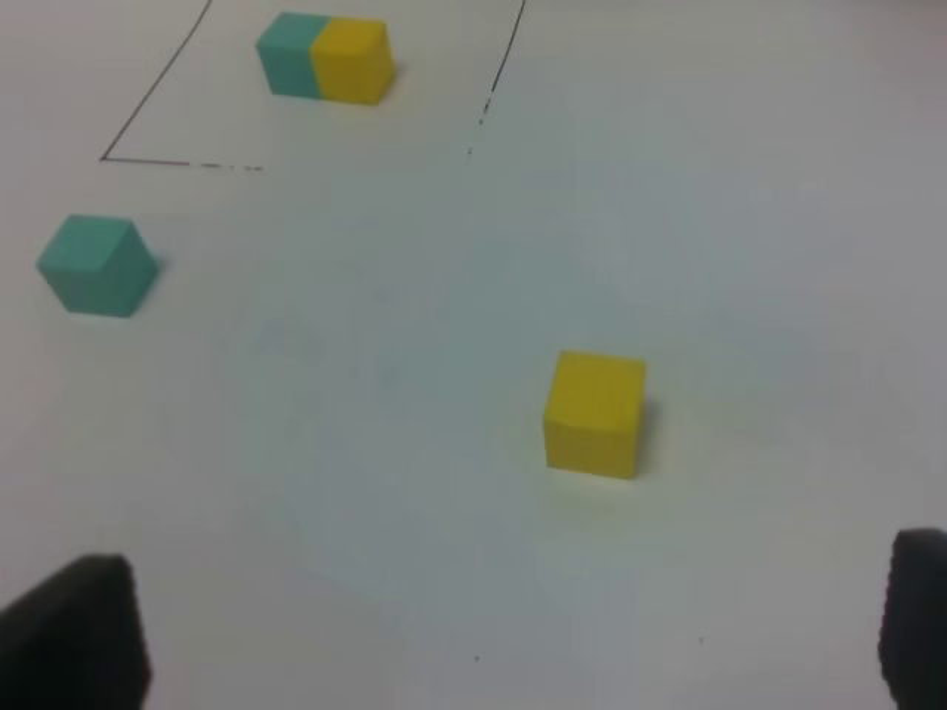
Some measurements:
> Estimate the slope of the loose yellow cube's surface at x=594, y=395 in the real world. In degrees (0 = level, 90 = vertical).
2 degrees
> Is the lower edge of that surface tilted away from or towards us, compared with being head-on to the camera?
towards
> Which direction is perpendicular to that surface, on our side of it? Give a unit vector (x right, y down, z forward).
[-0.11, -0.59, -0.80]
